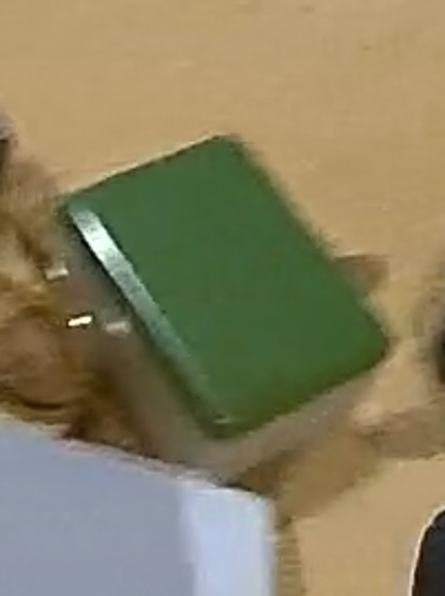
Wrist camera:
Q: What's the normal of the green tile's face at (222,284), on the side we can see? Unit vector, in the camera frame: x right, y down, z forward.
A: [0.25, -0.55, -0.80]
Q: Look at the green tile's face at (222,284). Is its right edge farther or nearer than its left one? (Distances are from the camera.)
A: farther
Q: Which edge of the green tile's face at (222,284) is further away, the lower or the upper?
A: upper
